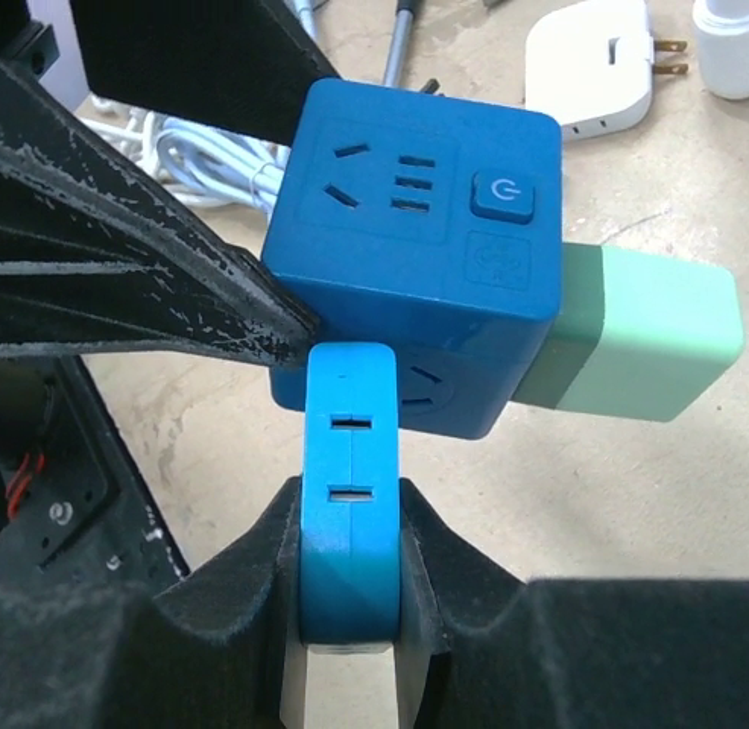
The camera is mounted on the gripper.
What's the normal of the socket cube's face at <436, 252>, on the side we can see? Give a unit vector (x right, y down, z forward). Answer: [0.09, -0.48, -0.87]
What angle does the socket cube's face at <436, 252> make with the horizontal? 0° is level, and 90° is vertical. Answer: 32 deg
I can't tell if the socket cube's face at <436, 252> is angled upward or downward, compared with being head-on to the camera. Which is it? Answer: Up
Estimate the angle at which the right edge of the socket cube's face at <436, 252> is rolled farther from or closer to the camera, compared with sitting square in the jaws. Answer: 4 deg farther
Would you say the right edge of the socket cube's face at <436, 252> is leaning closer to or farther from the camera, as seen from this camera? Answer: Farther
